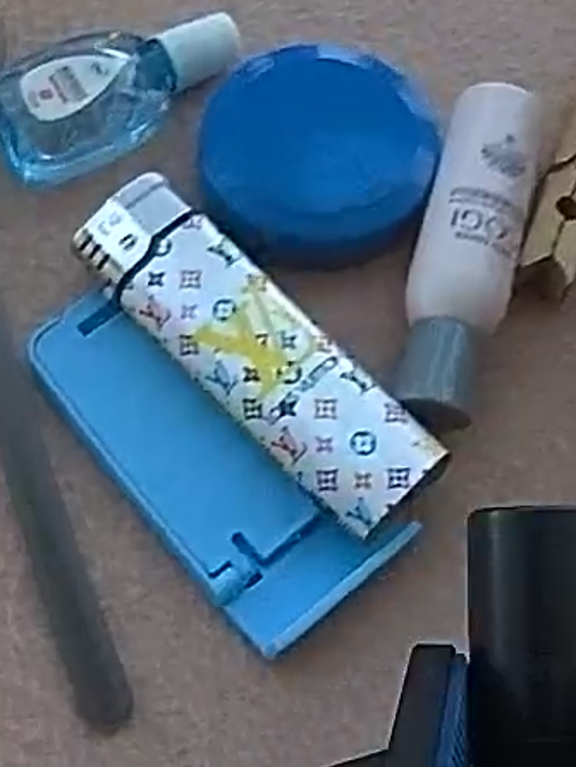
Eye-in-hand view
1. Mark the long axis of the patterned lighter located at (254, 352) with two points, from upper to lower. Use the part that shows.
(110, 196) and (403, 505)
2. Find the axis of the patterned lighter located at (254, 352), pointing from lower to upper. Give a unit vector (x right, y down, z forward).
(-0.67, -0.69, 0.27)
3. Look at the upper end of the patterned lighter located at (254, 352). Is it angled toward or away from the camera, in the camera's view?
away from the camera
